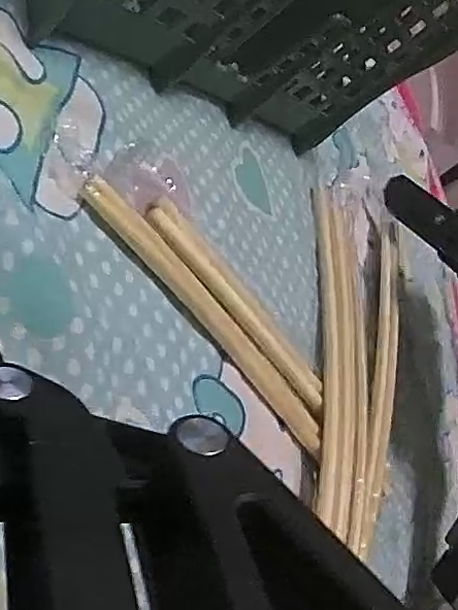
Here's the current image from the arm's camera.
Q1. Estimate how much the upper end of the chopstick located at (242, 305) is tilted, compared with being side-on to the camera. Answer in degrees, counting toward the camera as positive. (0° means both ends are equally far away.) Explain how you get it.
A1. Ends: upper (151, 203); lower (326, 409)
Axis, lower to upper (right, down, forward): [-0.56, -0.61, -0.56]
Result: 37

